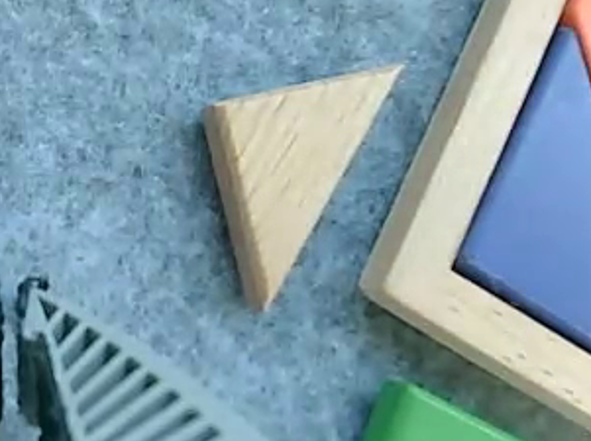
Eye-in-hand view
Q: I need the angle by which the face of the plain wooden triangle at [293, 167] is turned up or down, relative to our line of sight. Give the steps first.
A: Normal (right, down, forward): x=0.45, y=-0.05, z=-0.89
Result: Up by 6 deg
